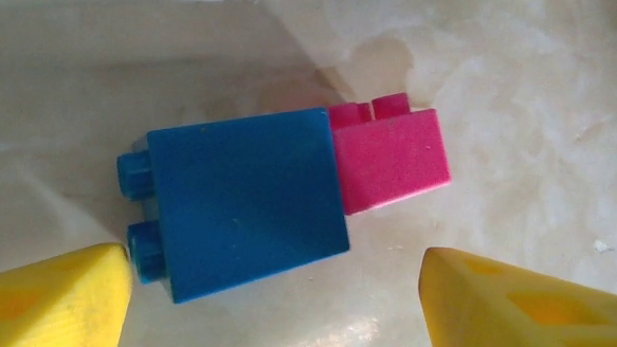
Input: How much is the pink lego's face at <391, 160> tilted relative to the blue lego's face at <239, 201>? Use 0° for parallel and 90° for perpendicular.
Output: 1 deg.
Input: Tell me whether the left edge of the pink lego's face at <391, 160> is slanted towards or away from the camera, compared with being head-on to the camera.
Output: Towards the camera.
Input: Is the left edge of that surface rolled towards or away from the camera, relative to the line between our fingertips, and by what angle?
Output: Towards the camera by 22 deg.
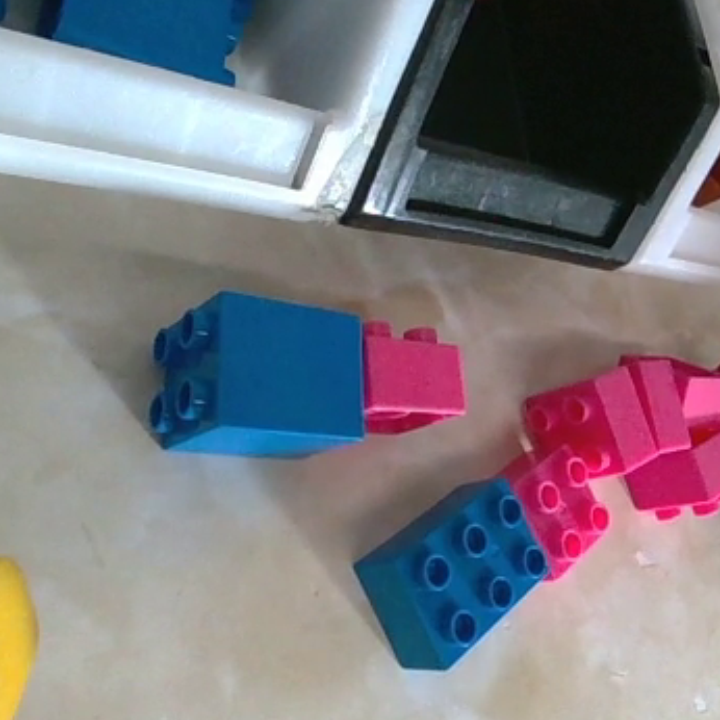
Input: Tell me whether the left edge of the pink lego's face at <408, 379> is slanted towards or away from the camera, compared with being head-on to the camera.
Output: Towards the camera.
